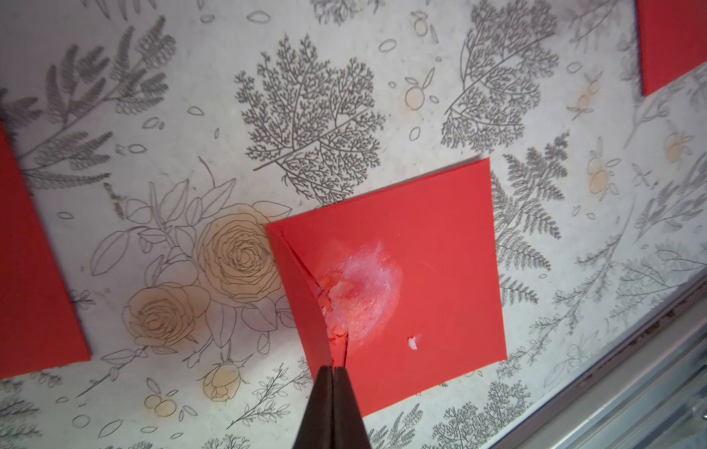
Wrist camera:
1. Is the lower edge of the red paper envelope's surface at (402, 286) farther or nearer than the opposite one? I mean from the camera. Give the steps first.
Normal (right, down, forward): x=0.27, y=0.17, z=-0.95
Result: farther
